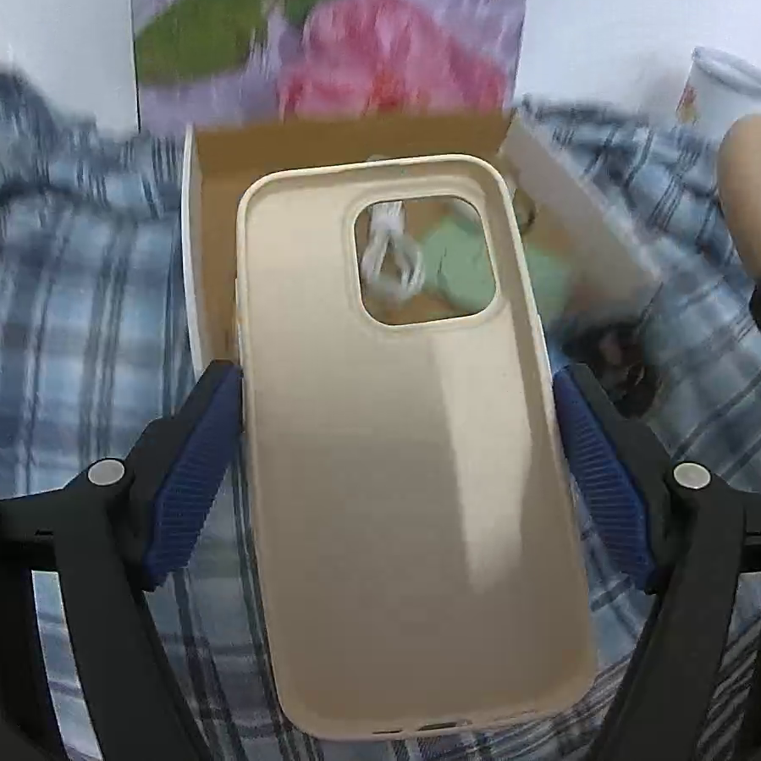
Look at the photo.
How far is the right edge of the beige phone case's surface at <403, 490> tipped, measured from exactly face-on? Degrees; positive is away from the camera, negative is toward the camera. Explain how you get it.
Normal (right, down, forward): x=0.00, y=-0.26, z=-0.97
Result: 2
